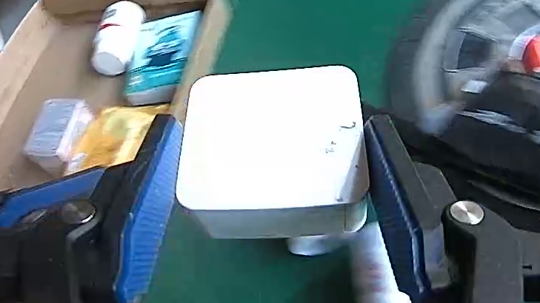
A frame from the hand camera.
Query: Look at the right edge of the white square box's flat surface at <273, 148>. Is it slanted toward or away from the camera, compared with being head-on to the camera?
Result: toward
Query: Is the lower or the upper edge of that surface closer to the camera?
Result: lower
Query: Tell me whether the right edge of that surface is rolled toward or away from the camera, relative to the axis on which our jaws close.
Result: toward
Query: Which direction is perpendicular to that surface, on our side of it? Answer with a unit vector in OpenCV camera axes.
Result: [-0.14, -0.40, -0.90]
